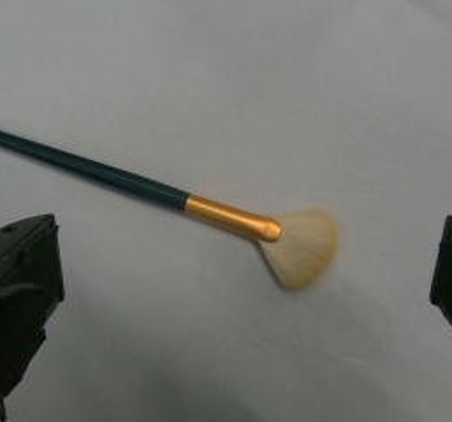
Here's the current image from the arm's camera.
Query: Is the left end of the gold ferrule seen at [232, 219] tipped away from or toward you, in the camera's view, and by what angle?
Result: away from me by 1 degree
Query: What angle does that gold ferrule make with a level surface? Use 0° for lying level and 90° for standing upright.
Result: 0 degrees
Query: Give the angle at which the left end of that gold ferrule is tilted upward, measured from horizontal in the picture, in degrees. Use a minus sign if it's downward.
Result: 19
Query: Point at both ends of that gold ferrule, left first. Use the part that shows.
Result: [186, 203] and [280, 235]
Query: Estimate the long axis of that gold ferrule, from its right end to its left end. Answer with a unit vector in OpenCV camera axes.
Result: (-0.95, -0.32, 0.04)
